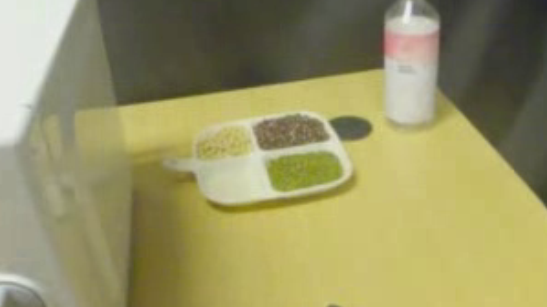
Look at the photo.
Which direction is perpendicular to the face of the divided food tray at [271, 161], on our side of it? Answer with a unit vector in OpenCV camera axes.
x=-0.10, y=-0.79, z=-0.61
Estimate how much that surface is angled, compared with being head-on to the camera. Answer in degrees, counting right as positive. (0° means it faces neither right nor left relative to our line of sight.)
-9
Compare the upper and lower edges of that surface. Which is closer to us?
lower
